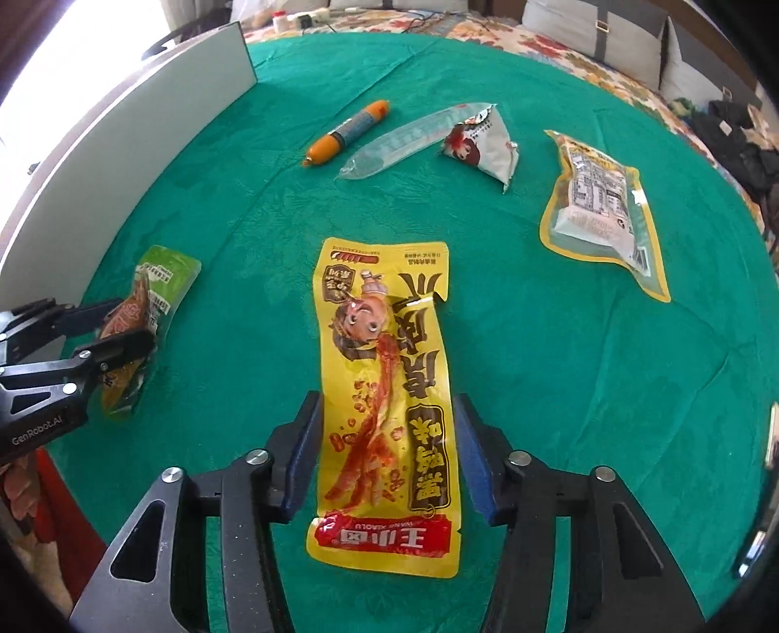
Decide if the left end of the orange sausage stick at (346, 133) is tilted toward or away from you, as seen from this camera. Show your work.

Ends: left (304, 166); right (389, 102)
Axis, right to left (right, down, forward): [-0.57, 0.78, -0.26]
Result: Toward me.

